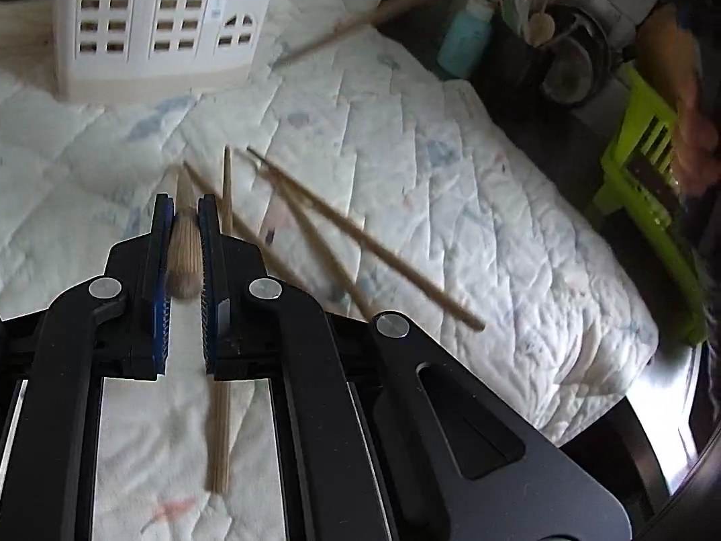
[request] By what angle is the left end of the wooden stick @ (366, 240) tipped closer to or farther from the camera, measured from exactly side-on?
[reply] 0°
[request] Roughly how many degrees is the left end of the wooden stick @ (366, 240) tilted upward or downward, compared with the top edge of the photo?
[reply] 38° upward
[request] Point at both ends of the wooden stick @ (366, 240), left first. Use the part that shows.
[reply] (247, 148) and (482, 330)
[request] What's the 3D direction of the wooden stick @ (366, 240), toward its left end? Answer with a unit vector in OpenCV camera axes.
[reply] [-0.78, -0.62, -0.03]
